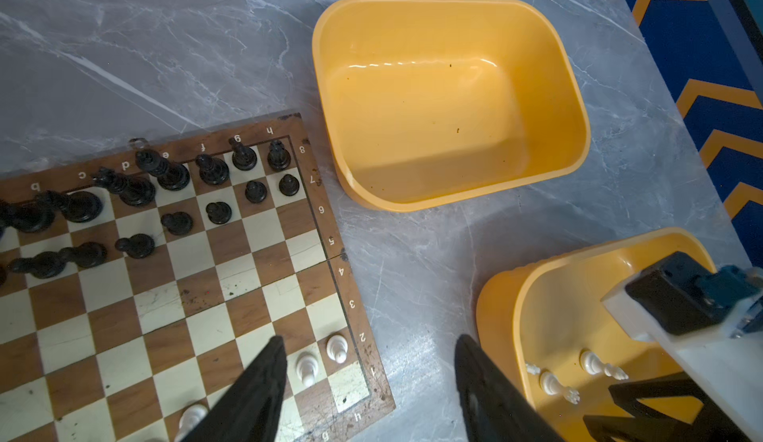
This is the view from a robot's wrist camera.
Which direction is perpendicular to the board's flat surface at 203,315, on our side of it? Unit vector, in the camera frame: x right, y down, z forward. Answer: [0.28, -0.12, -0.95]
